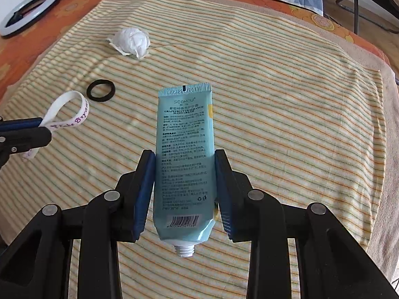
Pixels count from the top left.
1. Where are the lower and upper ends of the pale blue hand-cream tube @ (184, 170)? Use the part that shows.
(185, 256) and (184, 82)
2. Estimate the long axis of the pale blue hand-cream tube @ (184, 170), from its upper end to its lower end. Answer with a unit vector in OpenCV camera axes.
x=0.04, y=0.92, z=-0.40
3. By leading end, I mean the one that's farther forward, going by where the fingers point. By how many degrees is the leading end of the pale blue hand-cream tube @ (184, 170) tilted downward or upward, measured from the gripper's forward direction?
upward by 39°
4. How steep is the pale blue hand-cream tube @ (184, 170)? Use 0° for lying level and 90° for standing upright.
2°
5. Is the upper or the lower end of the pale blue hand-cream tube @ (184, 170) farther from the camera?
the upper end
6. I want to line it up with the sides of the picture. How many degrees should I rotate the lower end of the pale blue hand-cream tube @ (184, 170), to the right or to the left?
0°
